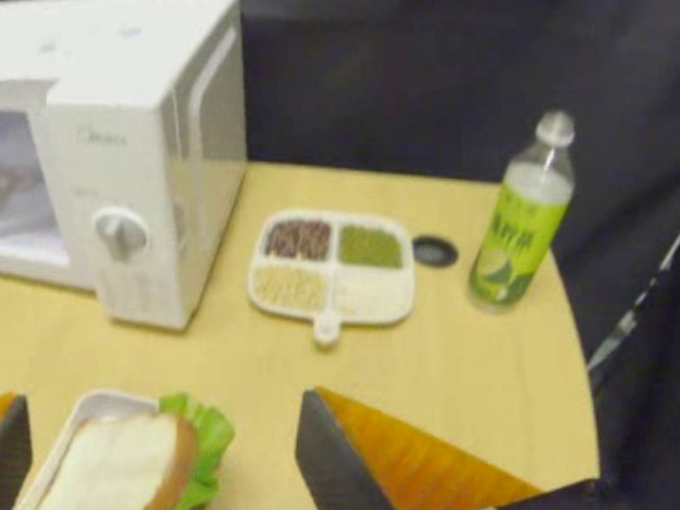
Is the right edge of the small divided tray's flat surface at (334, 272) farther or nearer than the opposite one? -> farther
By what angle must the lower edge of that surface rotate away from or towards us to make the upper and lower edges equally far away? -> turn it away from us by 45 deg
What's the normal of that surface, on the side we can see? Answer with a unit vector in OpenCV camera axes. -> x=0.12, y=-0.73, z=-0.67
